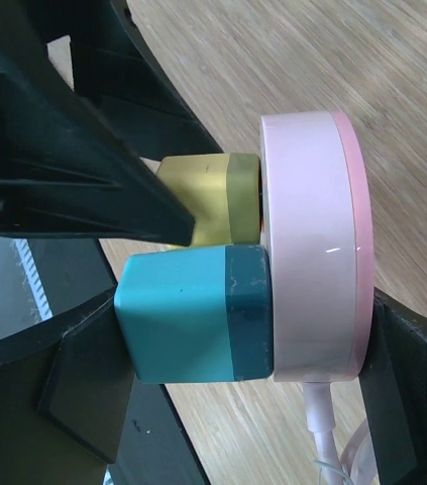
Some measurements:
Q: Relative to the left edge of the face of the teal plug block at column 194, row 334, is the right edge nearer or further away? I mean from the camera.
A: nearer
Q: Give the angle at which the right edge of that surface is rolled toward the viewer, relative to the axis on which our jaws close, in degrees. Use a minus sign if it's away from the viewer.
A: 2
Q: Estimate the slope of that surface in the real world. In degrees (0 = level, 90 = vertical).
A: 45 deg
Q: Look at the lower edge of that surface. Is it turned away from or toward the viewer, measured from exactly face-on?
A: away
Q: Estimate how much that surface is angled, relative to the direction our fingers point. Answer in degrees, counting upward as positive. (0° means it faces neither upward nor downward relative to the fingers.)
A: 21
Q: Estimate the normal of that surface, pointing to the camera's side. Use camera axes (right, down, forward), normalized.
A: (-0.12, 0.49, -0.86)
